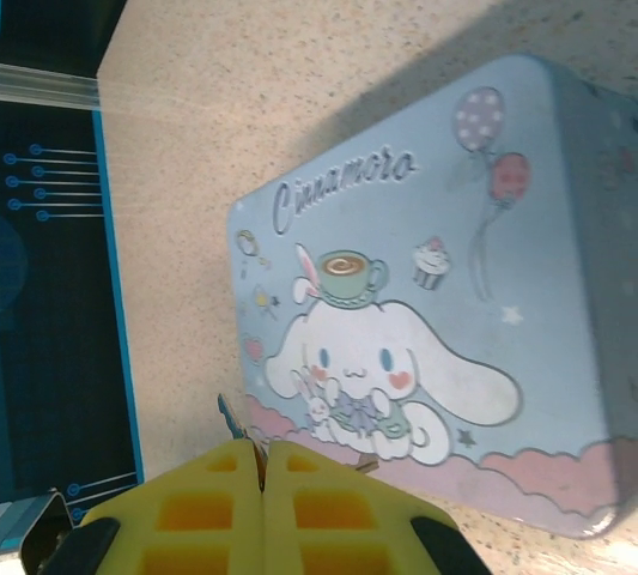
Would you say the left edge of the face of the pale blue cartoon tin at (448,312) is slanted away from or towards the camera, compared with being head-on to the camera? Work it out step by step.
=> Normal (right, down, forward): x=-0.77, y=0.08, z=-0.63
Result: Away.
